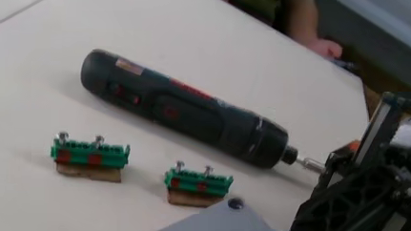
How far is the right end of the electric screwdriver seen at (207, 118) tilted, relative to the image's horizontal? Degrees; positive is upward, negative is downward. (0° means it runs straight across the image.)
-23
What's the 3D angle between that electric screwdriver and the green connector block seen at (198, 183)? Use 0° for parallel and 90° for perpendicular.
18 deg
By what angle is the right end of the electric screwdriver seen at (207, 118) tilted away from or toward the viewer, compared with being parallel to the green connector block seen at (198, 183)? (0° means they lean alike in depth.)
toward the viewer by 14 deg
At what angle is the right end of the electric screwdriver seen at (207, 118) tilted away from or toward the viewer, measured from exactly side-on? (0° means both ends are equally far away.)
away from the viewer by 7 deg
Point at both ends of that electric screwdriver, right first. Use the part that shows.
(321, 169) and (82, 65)
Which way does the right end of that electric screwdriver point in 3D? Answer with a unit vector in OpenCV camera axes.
x=0.92, y=0.38, z=0.10
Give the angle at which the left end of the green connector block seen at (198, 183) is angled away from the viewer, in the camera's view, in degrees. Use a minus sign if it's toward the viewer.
-21
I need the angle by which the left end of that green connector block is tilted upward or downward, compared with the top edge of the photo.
upward by 8 deg
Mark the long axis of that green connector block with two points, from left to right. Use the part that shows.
(164, 178) and (232, 187)
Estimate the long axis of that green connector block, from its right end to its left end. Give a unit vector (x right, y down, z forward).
x=-0.92, y=-0.19, z=-0.34
